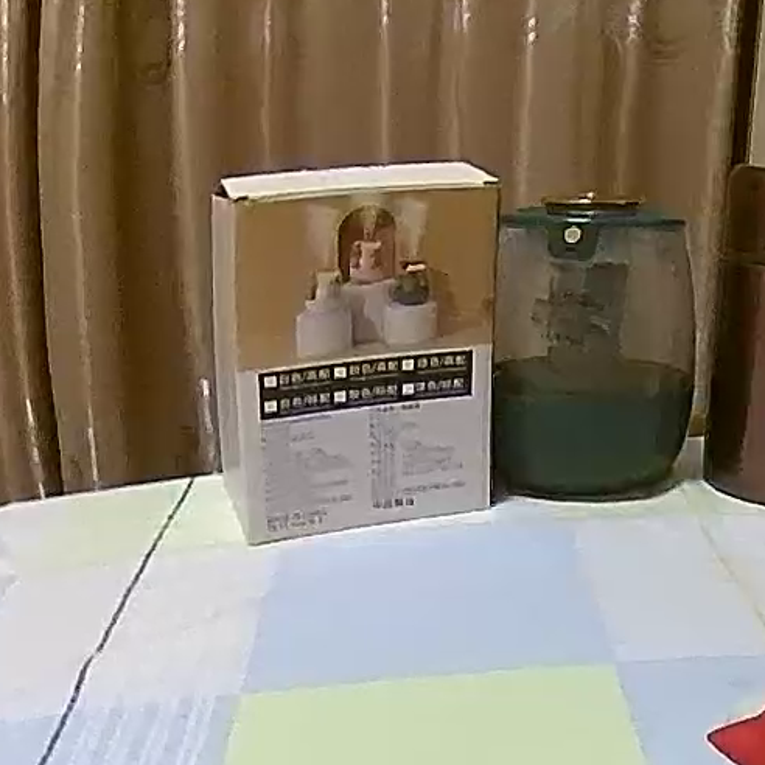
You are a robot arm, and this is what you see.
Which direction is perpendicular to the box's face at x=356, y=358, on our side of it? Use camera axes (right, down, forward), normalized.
(0.20, 0.19, -0.96)
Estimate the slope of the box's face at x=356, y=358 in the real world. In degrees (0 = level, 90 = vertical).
89°.
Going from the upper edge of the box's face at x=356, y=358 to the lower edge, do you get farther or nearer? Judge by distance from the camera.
Farther.
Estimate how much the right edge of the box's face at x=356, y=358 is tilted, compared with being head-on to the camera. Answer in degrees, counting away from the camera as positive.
11
